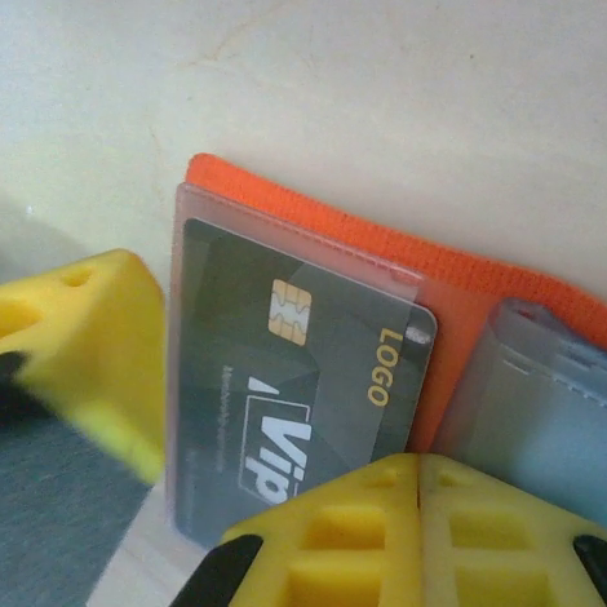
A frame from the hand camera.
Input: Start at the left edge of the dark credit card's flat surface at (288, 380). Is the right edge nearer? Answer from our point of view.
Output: Yep.
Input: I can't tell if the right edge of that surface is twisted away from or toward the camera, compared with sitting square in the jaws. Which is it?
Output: Toward.
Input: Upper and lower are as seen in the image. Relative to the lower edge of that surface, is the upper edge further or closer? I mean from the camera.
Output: Closer.
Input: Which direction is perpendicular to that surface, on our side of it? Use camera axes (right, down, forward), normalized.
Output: x=-0.58, y=0.29, z=-0.76
